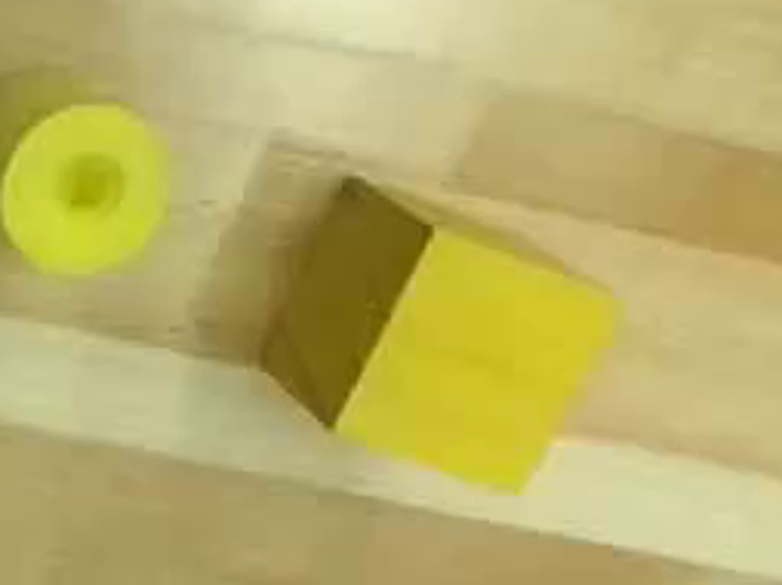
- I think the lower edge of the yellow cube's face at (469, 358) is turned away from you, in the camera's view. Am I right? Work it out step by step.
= Normal (right, down, forward): (0.38, 0.30, -0.88)
Result: Yes
